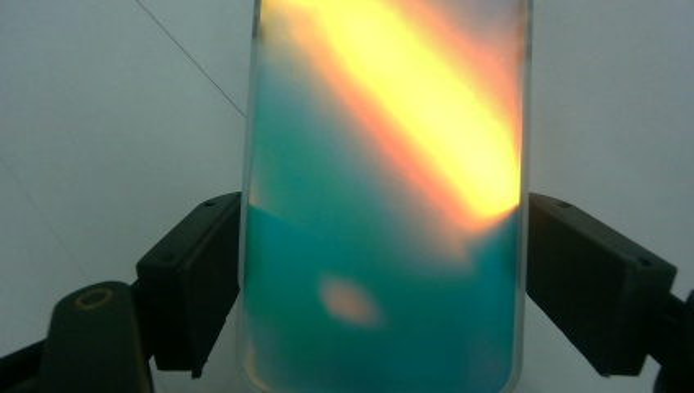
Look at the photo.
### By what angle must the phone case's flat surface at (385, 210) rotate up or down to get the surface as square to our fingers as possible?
turn it down by 20°

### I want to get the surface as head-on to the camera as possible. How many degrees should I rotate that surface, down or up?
0°

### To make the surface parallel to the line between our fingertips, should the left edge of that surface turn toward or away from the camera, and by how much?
turn it toward the camera by 2°

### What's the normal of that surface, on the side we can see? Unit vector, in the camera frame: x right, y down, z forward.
[-0.02, -0.04, -1.00]

